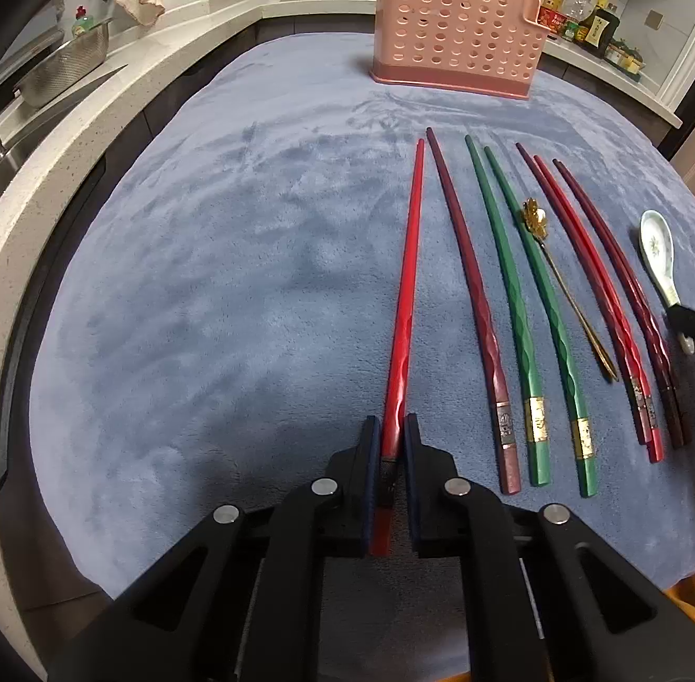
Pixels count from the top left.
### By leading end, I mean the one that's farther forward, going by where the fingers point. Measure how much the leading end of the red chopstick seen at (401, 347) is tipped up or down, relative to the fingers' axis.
Up by 52 deg

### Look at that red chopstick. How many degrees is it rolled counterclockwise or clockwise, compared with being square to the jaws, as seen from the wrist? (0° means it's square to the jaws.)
Clockwise by 8 deg

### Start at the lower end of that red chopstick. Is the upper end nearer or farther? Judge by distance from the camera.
Farther

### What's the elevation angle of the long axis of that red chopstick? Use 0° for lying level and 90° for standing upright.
0 deg

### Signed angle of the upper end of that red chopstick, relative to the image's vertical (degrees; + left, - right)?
-6

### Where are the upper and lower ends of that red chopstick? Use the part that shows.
(420, 138) and (378, 555)

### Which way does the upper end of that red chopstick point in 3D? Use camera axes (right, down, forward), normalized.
x=0.16, y=-0.92, z=0.37

